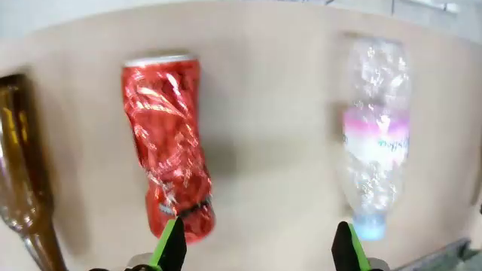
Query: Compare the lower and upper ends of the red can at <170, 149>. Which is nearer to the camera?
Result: upper
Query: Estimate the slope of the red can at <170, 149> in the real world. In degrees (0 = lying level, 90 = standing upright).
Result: 4 degrees
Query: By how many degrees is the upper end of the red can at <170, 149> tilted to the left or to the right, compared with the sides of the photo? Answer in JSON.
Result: {"direction": "left", "degrees": 11}
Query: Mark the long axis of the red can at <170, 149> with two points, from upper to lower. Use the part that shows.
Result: <155, 56> and <190, 242>
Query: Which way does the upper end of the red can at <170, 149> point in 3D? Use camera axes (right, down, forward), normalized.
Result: x=-0.08, y=-0.94, z=-0.34
